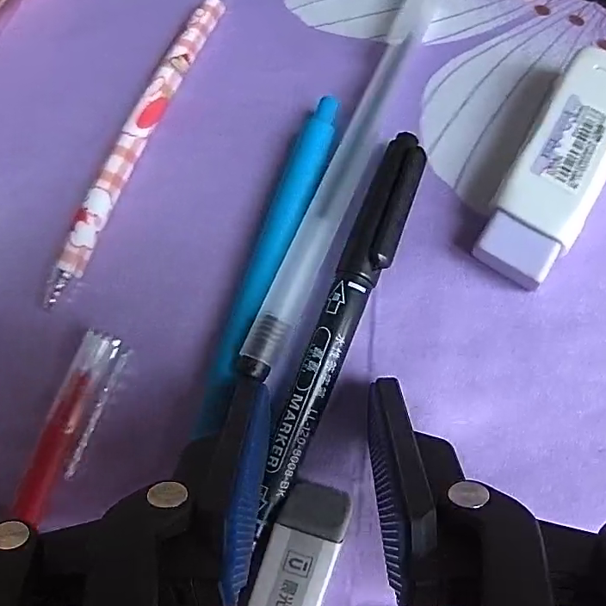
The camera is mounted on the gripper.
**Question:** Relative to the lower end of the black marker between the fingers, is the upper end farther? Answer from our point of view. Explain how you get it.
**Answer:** Ends: upper (411, 133); lower (241, 564)
Axis, lower to upper (right, down, forward): x=0.37, y=-0.91, z=0.20
Result: Yes

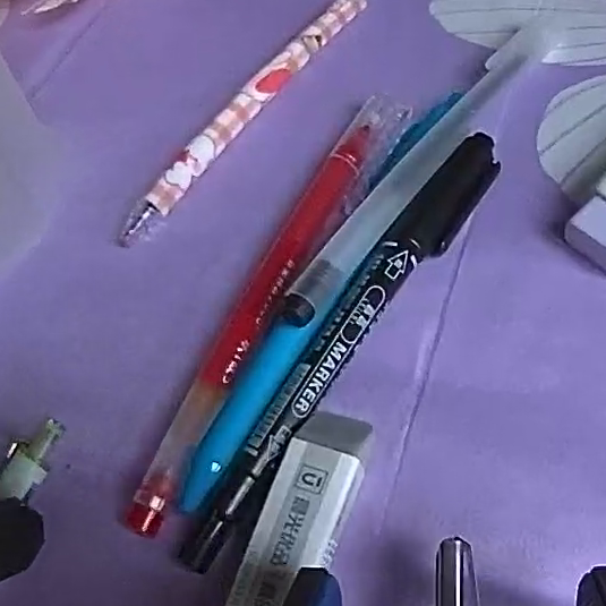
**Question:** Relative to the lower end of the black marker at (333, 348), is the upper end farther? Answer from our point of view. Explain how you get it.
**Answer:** Ends: upper (489, 137); lower (187, 565)
Axis, lower to upper (right, down, forward): x=0.57, y=-0.76, z=0.32
Result: Yes

